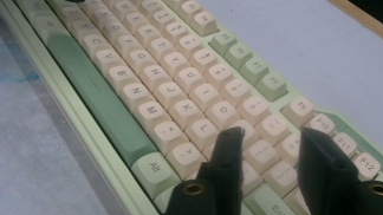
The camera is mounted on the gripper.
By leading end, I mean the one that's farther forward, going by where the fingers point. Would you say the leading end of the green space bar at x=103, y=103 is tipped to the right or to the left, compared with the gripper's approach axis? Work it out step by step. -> Ends: upper x=55, y=35; lower x=142, y=159
Axis, lower to upper (right, down, forward): (-0.54, -0.64, 0.54)
Fingers: (0.21, -0.18, 0.96)
Result: left
